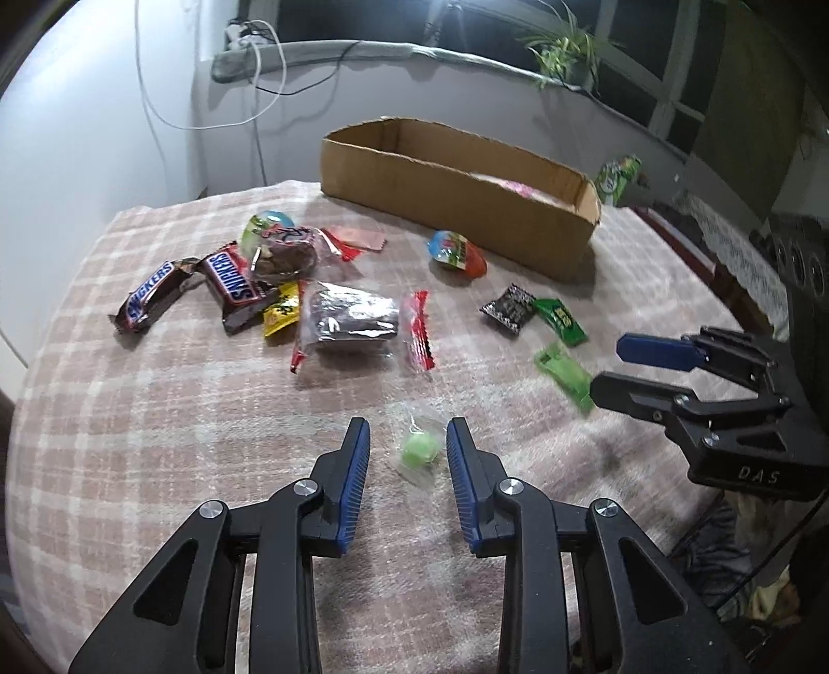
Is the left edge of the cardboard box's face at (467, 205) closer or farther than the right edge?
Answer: Farther.
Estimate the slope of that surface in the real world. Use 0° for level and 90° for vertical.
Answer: 81 degrees.
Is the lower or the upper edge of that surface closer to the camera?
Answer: Upper.
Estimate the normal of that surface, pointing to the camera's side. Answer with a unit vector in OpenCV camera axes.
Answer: (-0.43, 0.74, -0.52)
